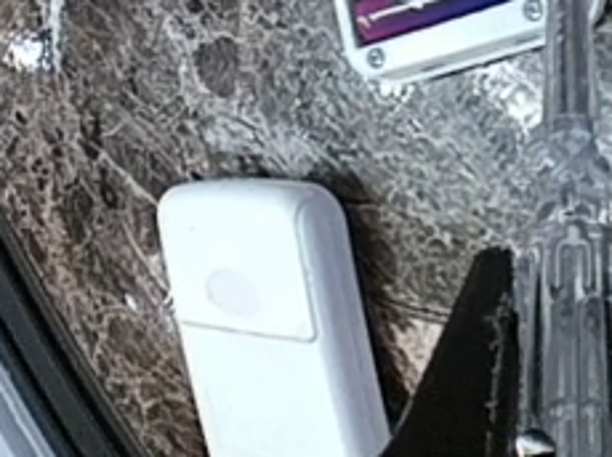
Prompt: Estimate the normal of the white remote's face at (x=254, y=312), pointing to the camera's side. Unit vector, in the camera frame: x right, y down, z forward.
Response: x=-0.67, y=0.21, z=-0.71

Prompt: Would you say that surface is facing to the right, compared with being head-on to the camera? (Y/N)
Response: N

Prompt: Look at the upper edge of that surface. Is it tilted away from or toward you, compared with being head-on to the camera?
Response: toward

